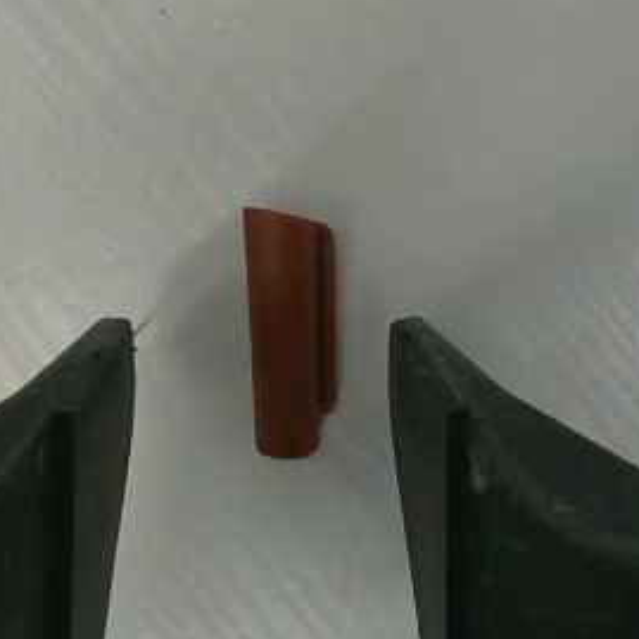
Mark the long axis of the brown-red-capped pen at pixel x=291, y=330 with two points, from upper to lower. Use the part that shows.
x=284, y=206 and x=299, y=457
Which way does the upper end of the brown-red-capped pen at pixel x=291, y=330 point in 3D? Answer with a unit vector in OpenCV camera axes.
[-0.05, -0.96, -0.27]
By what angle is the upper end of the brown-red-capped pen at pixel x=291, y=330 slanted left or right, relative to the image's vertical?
left by 3°
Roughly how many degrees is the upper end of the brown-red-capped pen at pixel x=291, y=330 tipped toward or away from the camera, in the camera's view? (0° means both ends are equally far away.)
toward by 16°
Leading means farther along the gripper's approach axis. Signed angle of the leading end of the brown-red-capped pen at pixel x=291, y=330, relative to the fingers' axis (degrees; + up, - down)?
49
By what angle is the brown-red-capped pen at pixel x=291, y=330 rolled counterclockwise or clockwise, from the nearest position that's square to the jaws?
counterclockwise by 4°
